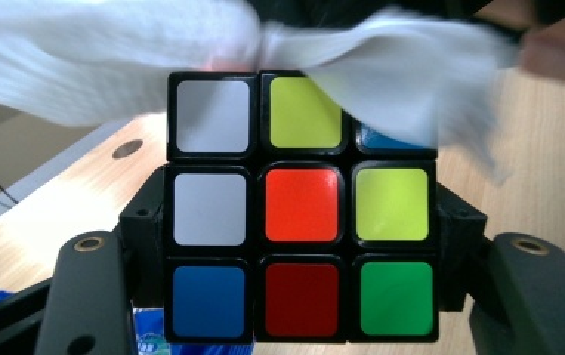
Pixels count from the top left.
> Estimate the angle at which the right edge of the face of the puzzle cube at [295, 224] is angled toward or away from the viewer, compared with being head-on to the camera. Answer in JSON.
{"direction": "away", "degrees": 5}
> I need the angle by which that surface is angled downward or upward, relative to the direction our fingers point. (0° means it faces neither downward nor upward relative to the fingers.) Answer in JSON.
{"direction": "up", "degrees": 20}
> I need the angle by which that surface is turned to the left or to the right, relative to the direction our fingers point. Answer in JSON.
{"direction": "left", "degrees": 3}
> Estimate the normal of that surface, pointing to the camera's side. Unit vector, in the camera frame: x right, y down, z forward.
x=0.05, y=-0.05, z=-1.00
